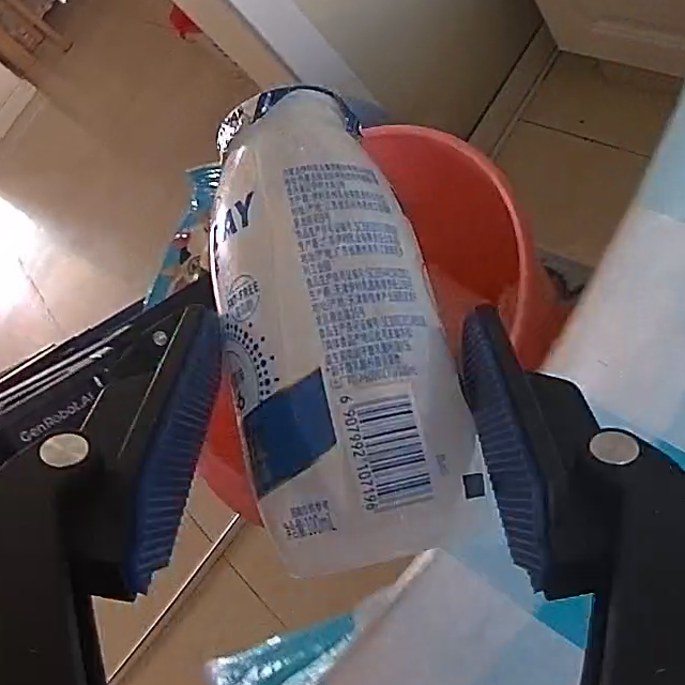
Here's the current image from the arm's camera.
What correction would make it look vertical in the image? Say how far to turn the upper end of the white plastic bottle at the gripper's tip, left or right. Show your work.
Ends: upper (280, 88); lower (384, 561)
Result: turn it 12 degrees right

